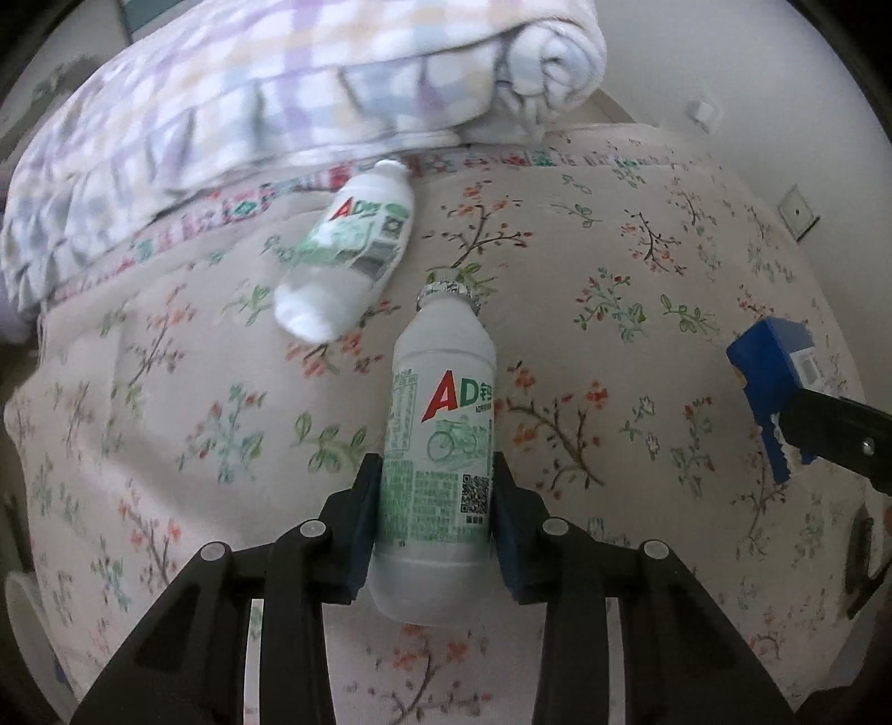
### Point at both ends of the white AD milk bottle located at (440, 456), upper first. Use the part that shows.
(452, 286) and (427, 624)

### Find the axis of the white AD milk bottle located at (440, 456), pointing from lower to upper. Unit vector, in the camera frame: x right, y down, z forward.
(0.06, -0.88, 0.46)

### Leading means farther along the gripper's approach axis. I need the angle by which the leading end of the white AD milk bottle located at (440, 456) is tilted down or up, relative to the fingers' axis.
50° up

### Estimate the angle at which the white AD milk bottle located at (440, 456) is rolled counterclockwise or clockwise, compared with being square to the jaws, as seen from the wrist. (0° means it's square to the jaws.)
6° clockwise

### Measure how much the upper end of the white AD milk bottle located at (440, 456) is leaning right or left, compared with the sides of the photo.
4° right

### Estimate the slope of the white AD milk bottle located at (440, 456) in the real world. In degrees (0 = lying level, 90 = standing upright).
3°

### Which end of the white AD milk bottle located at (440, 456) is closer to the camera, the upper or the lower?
the lower end

